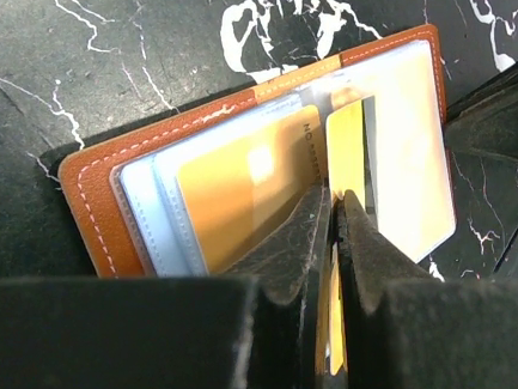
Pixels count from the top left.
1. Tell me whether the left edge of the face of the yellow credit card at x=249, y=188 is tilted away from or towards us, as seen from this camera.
towards
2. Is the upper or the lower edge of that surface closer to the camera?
upper
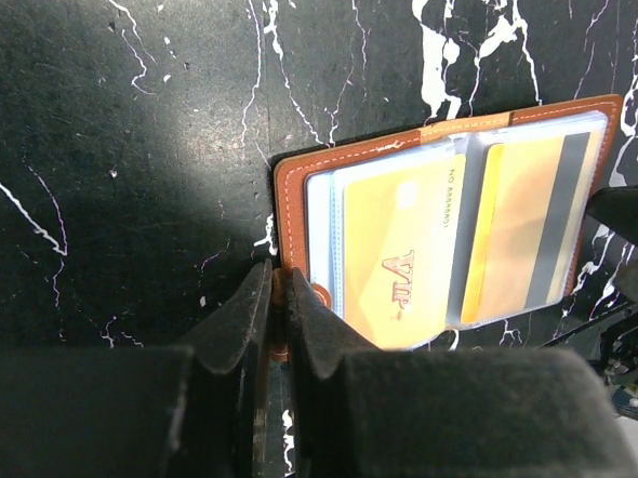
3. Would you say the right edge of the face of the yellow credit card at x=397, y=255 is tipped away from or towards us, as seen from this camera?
away
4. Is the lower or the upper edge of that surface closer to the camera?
upper
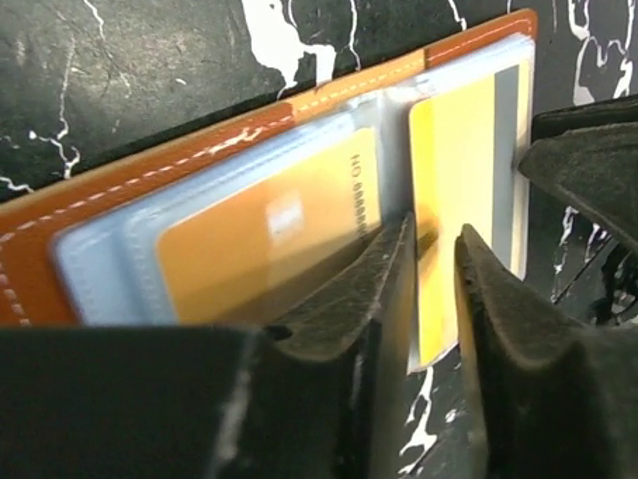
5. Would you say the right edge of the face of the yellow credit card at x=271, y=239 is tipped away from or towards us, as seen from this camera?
away
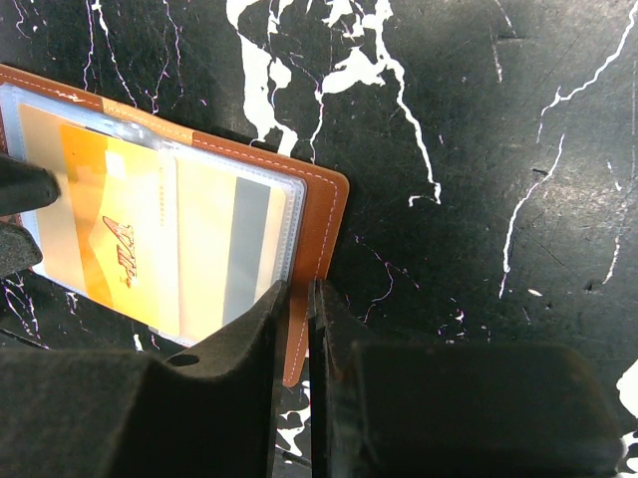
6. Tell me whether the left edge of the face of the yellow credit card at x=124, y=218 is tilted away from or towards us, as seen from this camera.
away
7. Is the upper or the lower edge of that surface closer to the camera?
upper
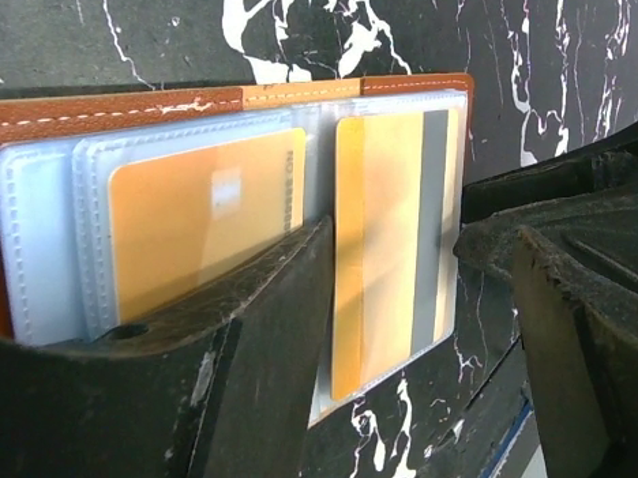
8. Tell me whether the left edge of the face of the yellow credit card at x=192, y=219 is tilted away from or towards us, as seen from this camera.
towards
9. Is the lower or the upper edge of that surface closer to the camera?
upper
